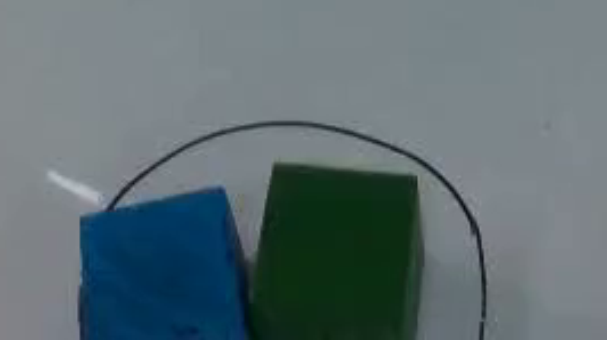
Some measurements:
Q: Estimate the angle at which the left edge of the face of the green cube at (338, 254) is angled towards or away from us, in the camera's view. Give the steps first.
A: Normal (right, down, forward): (-0.10, -0.48, -0.87)
Result: 5° away.
